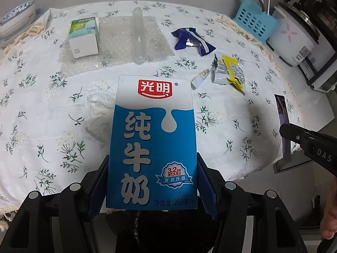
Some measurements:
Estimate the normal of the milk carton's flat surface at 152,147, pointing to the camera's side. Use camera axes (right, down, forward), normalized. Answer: (0.18, -0.34, -0.92)
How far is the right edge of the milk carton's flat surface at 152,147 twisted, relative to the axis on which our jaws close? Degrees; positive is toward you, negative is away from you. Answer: -4
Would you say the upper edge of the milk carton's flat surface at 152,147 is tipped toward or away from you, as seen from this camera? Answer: away
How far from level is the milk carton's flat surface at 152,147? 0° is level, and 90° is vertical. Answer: 4°
